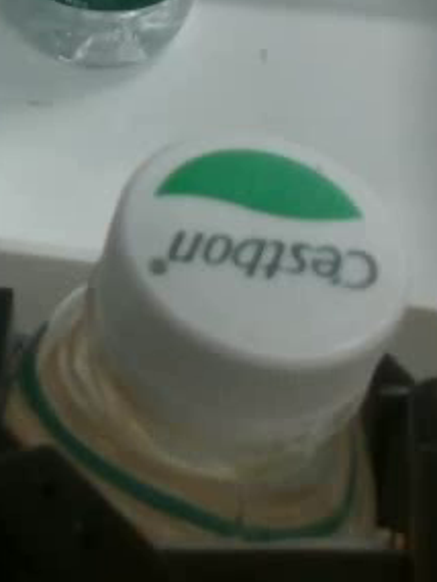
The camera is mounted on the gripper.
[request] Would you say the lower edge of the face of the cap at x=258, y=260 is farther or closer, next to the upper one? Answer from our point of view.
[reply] closer
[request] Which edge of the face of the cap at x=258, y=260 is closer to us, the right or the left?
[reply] the left edge
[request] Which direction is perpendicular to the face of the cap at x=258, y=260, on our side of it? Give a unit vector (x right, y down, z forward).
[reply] [0.17, -0.67, -0.72]
